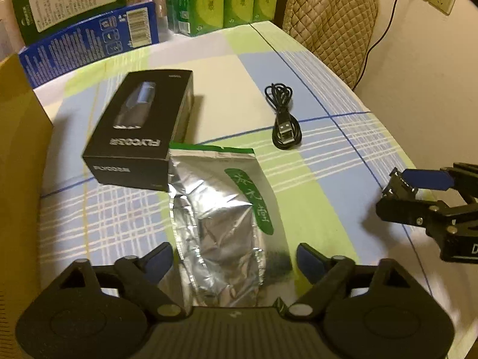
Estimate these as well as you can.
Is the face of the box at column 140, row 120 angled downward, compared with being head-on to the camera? no
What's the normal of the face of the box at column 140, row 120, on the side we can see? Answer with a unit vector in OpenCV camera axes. [0.10, -0.51, -0.86]
